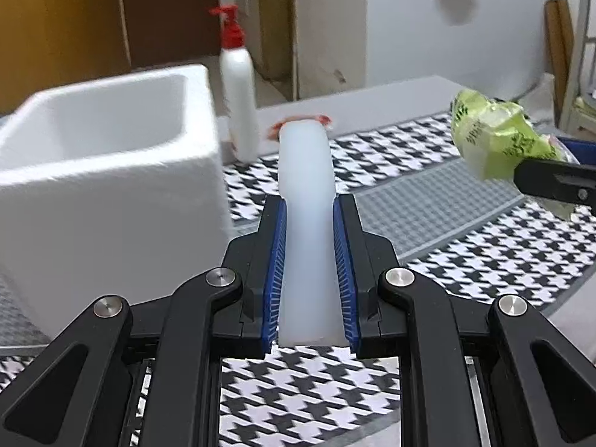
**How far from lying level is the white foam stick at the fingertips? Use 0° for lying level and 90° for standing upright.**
15 degrees.

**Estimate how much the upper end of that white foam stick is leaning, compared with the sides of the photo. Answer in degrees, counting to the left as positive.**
4

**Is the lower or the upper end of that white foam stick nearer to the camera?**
Lower.

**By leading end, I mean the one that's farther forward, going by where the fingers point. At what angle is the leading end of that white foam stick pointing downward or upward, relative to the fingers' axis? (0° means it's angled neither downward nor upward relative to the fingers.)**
23 degrees up.

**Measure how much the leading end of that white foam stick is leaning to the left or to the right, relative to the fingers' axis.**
3 degrees left.

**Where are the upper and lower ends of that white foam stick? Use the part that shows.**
column 299, row 121 and column 316, row 347

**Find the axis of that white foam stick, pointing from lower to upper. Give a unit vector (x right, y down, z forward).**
x=-0.04, y=-0.82, z=0.57

